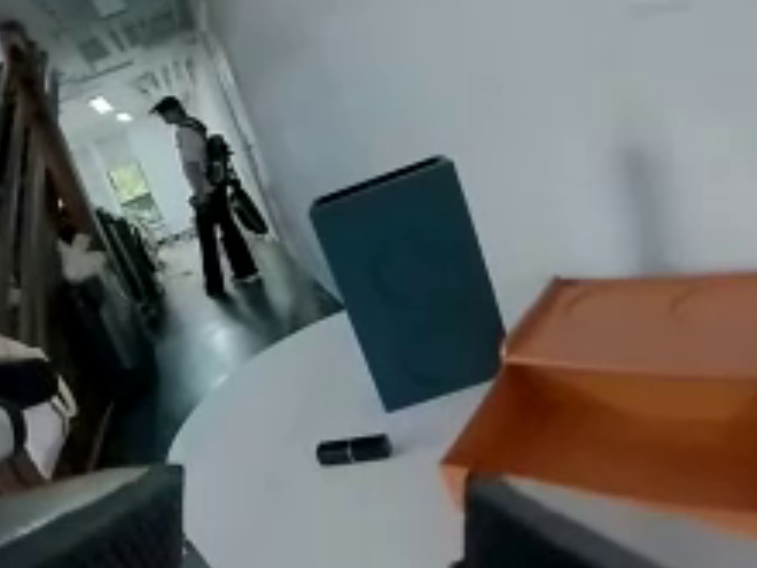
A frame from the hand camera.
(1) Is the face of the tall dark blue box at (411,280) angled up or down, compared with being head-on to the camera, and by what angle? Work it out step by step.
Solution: Normal (right, down, forward): x=0.04, y=0.34, z=-0.94
Result: 20 deg down
